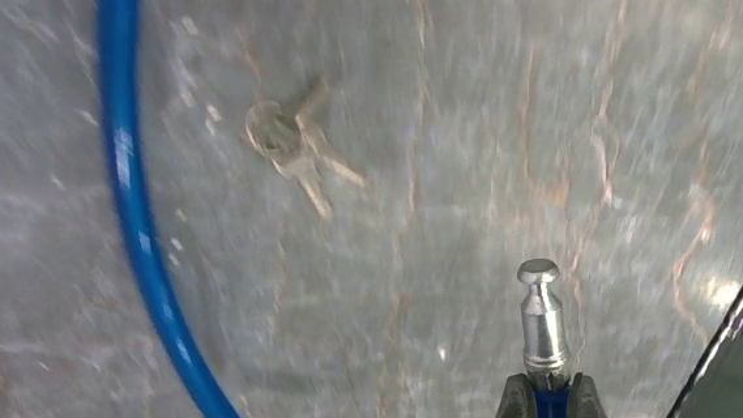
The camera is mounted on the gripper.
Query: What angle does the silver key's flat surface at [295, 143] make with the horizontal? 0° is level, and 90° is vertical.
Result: 1 degree
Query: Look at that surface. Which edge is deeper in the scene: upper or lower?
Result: the lower edge
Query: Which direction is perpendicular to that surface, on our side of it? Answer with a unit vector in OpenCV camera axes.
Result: [0.00, 0.29, -0.96]
